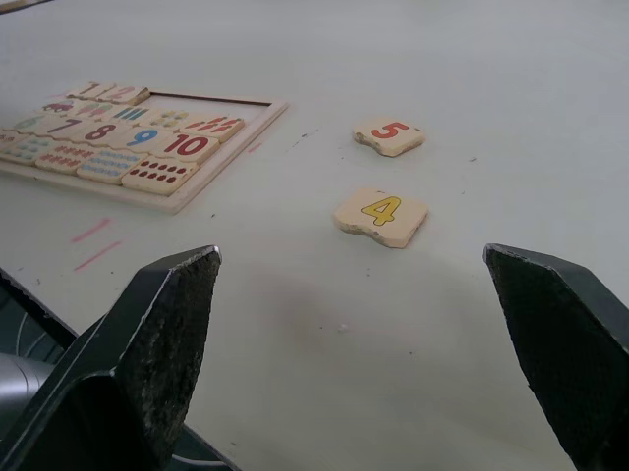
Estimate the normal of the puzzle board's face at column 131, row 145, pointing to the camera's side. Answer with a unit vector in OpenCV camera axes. x=-0.08, y=-0.73, z=-0.67
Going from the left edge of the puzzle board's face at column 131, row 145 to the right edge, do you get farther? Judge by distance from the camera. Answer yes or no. no
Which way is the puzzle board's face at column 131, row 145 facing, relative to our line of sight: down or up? up
